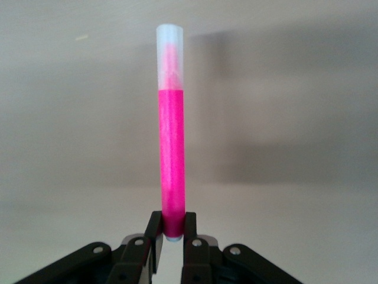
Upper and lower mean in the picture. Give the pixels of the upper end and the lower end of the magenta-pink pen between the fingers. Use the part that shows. (169,24) and (175,241)
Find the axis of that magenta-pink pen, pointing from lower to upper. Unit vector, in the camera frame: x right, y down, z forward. x=-0.01, y=-0.99, z=-0.16
